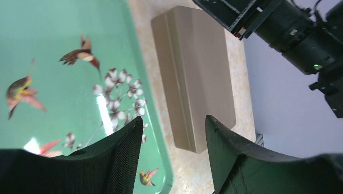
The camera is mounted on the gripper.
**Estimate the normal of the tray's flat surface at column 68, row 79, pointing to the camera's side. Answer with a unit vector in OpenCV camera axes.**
x=0.69, y=-0.01, z=-0.72

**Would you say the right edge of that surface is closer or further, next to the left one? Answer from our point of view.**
further

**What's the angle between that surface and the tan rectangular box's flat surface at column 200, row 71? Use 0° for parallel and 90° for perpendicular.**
1°

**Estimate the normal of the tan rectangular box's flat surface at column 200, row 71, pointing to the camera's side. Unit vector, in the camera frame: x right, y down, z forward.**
x=0.69, y=-0.01, z=-0.73

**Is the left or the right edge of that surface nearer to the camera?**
left

